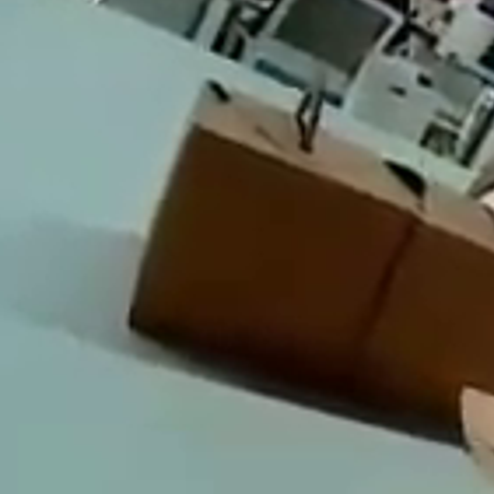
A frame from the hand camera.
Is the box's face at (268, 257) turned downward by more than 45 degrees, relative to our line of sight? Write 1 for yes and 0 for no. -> 0
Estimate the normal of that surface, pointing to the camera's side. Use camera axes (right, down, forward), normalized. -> [0.03, 0.35, -0.94]
